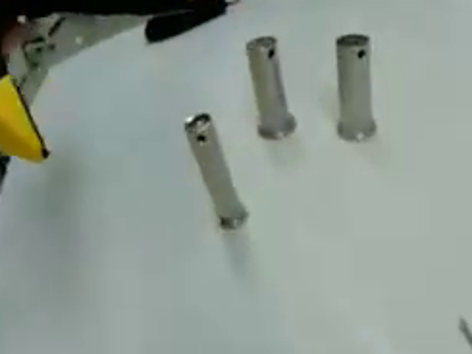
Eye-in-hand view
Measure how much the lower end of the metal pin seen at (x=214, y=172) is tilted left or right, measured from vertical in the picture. right by 20 degrees
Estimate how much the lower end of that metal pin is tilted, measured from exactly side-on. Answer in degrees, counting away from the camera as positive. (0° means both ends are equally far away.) 39
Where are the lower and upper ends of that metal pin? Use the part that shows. (x=236, y=227) and (x=195, y=115)
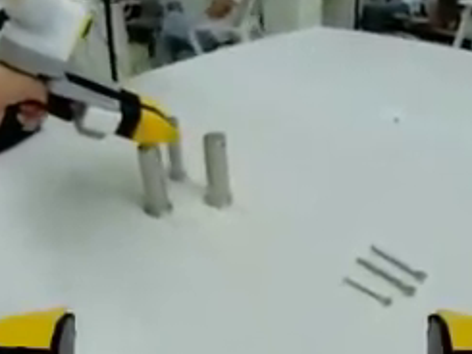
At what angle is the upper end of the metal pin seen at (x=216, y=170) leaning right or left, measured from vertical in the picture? left by 3 degrees
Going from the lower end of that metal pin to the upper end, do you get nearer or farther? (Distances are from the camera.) nearer
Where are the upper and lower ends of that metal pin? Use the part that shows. (x=214, y=133) and (x=218, y=207)
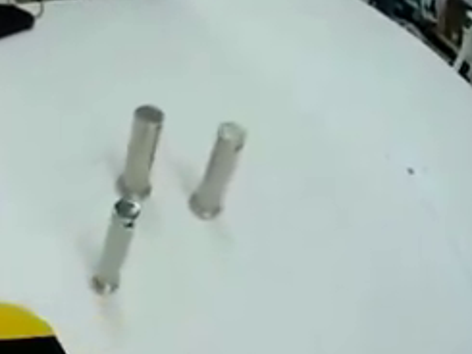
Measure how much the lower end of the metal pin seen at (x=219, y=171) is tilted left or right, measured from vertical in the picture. left by 21 degrees
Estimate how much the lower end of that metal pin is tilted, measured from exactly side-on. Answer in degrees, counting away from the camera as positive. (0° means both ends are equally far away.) 38
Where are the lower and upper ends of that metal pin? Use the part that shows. (x=200, y=217) and (x=235, y=124)
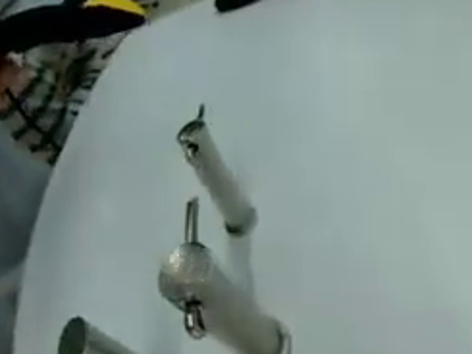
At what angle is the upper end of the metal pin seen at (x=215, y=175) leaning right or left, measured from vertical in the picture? left by 31 degrees
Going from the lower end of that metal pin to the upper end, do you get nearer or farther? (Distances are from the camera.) nearer
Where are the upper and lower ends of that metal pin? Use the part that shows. (x=183, y=120) and (x=250, y=230)
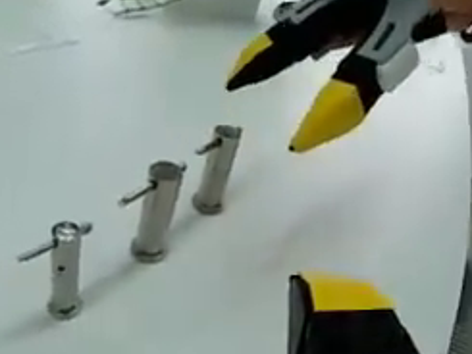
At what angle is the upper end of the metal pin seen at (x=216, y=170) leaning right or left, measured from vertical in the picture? right by 15 degrees
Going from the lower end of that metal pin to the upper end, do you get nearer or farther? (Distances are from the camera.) nearer
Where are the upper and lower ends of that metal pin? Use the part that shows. (x=228, y=125) and (x=204, y=214)
